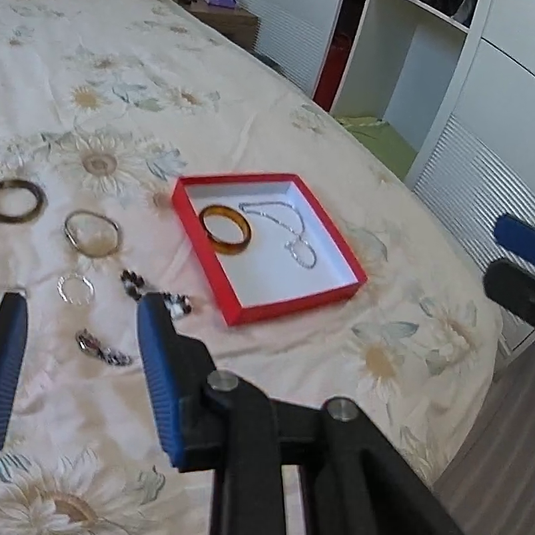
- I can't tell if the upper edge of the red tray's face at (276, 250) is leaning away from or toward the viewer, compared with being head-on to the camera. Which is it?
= away
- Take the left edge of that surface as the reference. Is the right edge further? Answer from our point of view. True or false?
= true
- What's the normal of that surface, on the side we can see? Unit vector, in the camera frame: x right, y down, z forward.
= x=0.40, y=-0.61, z=-0.69
